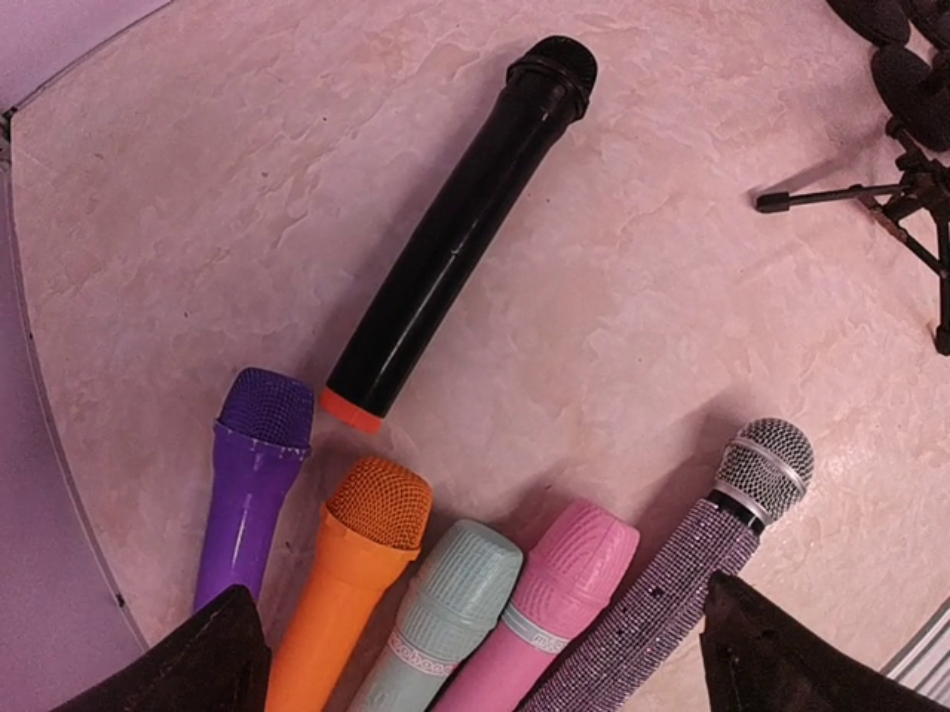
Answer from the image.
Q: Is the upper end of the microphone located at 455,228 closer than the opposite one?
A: No.
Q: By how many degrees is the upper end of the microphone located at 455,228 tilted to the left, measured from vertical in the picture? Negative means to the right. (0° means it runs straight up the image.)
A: -32
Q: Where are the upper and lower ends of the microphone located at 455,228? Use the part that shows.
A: 577,42 and 342,420
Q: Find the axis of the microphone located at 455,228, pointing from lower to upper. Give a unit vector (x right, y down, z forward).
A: (0.49, -0.87, 0.09)
